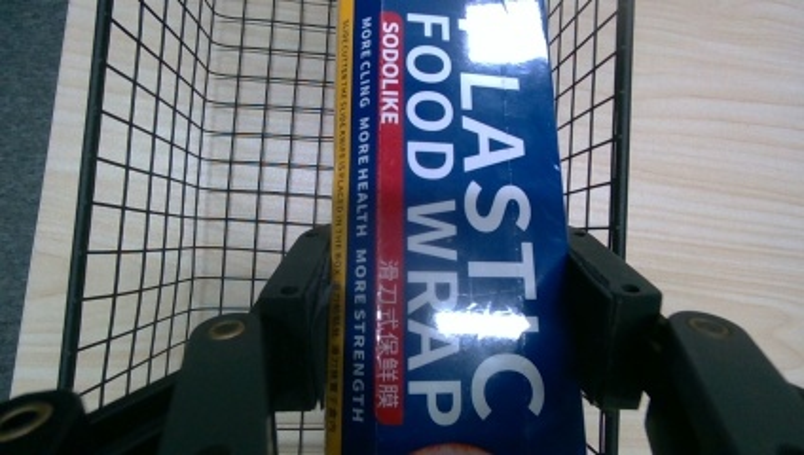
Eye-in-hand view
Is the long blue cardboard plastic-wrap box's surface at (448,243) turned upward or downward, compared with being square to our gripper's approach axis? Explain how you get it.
Normal (right, down, forward): [0.12, -0.22, -0.97]
Fingers: [0.00, -0.30, 0.95]
Result: up
